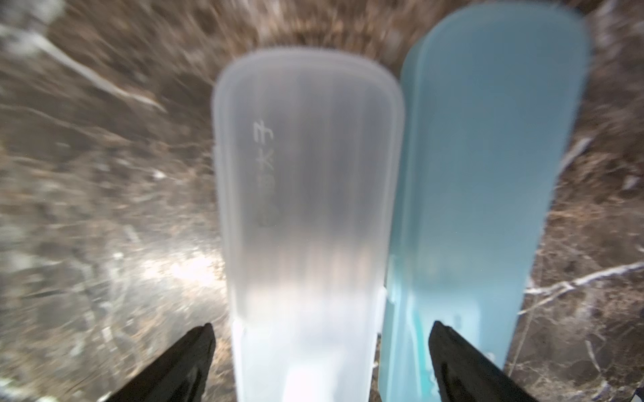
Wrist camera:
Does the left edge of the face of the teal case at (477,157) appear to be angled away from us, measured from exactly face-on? No.
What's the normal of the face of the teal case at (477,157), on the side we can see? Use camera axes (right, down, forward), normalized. (0.17, 0.22, -0.96)
